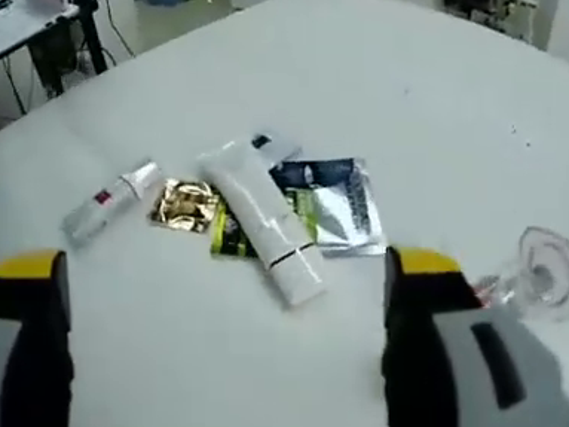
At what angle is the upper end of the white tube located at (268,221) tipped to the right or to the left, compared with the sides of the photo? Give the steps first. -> Ends: upper (222,144); lower (314,296)
Result: left by 31 deg
